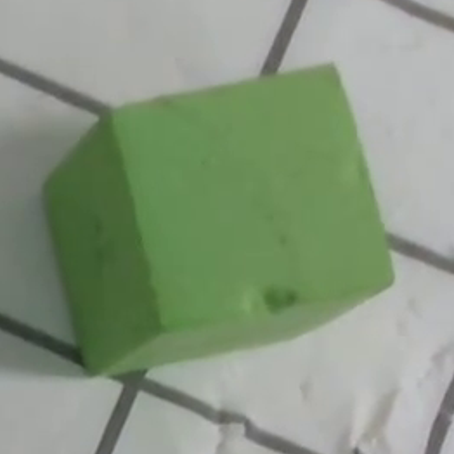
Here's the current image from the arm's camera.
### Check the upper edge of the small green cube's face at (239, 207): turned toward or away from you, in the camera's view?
Away from me

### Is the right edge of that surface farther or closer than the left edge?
Farther

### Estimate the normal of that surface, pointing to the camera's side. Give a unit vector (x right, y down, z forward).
[0.35, -0.28, -0.89]

